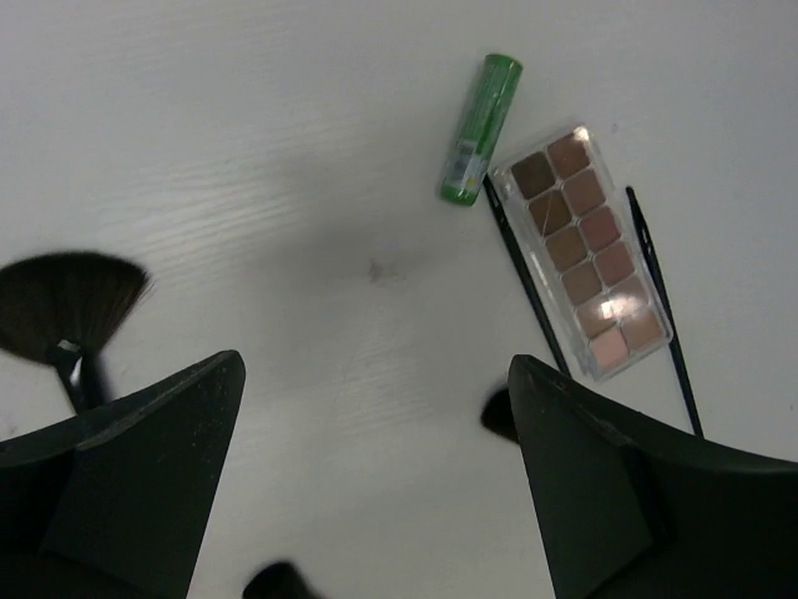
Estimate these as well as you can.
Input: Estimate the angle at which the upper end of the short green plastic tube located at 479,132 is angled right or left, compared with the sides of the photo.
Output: 20 degrees right
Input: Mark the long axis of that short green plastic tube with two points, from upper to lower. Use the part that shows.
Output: 506,55 and 454,202
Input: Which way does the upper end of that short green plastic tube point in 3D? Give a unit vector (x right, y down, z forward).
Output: x=0.33, y=-0.94, z=-0.12
